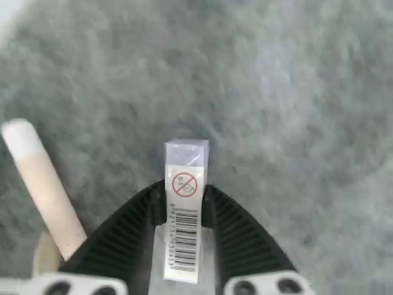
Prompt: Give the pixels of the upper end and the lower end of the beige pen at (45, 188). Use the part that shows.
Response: (11, 120) and (78, 253)

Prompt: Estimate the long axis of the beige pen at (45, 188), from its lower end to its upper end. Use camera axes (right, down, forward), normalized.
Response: x=-0.32, y=-0.92, z=-0.23

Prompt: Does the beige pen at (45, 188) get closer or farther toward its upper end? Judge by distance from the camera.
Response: closer

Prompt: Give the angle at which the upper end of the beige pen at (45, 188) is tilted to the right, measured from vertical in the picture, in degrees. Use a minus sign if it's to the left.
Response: -27

